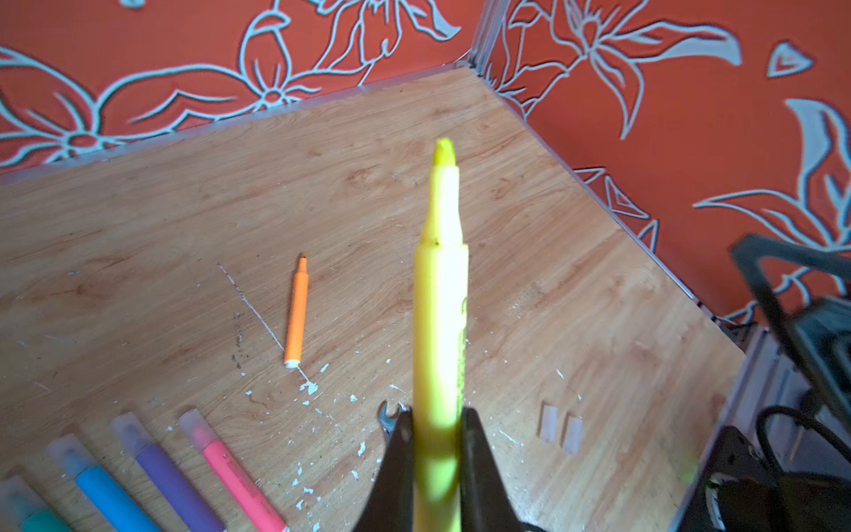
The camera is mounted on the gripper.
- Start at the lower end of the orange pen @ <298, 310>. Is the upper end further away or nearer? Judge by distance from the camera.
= Further away.
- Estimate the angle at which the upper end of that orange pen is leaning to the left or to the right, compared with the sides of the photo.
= 6° to the right.
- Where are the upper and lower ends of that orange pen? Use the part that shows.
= <304, 255> and <292, 368>
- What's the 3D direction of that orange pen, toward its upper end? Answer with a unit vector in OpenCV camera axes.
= [-0.09, -0.90, 0.43]
